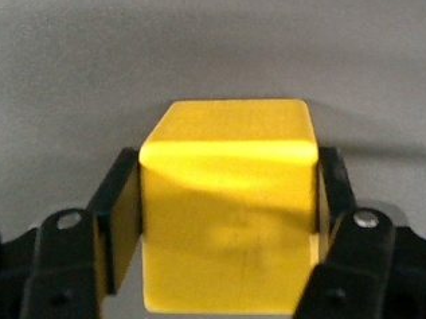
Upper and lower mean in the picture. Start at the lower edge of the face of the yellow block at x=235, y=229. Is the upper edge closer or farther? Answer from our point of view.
closer

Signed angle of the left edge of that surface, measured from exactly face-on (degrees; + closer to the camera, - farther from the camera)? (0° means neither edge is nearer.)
-4

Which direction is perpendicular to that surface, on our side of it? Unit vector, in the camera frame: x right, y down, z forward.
[-0.11, 0.32, -0.94]

